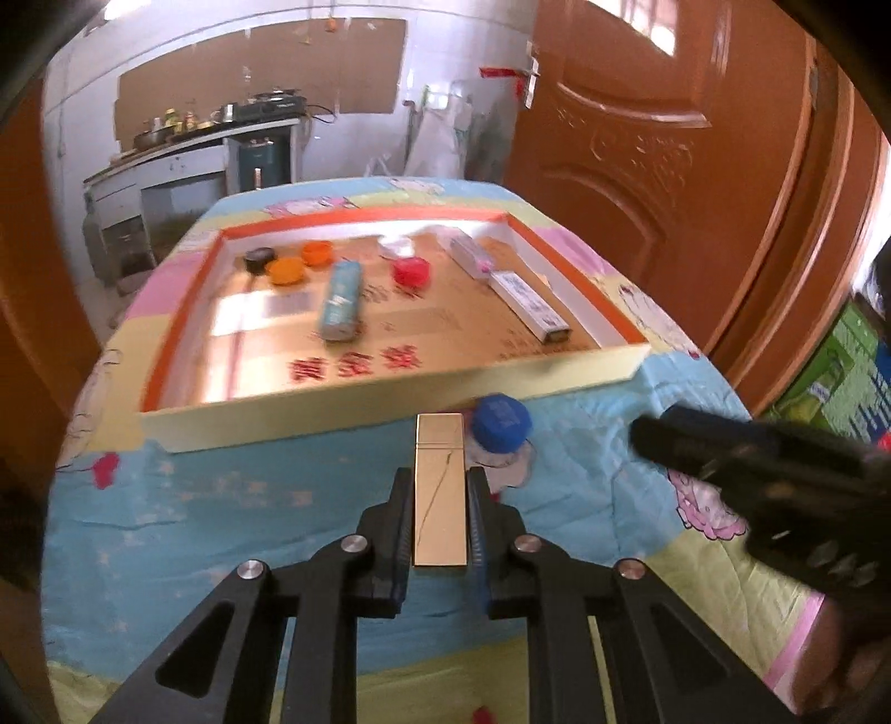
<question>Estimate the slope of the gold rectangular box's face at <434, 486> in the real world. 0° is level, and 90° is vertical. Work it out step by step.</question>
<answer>Normal (right, down, forward): x=0.00, y=-0.68, z=-0.73
Up: x=0.14, y=-0.72, z=-0.68
Result: 9°</answer>
